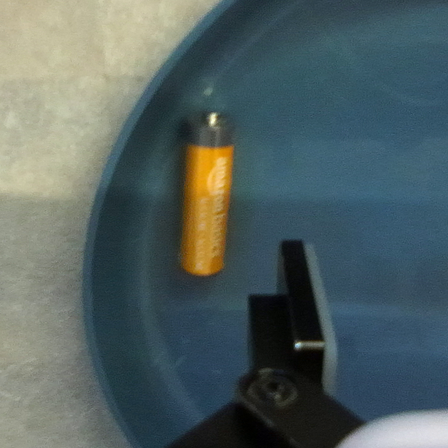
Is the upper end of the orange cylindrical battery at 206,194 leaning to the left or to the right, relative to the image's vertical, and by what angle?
4 degrees right
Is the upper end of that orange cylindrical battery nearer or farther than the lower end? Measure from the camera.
Nearer
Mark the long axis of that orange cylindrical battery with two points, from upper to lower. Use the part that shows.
212,112 and 201,275
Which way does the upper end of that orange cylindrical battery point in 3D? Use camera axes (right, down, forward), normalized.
x=0.08, y=-0.92, z=-0.39
